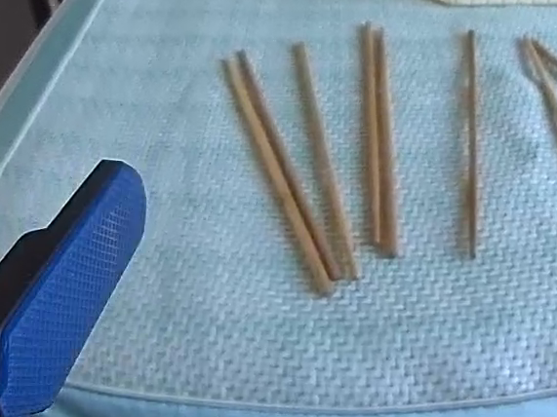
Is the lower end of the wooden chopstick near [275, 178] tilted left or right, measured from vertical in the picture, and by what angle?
right by 23 degrees

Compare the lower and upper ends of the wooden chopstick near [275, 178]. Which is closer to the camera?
the lower end

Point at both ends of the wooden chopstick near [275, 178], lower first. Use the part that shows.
[328, 294] and [227, 59]

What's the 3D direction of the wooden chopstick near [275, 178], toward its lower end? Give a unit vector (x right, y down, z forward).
(0.29, 0.71, -0.64)

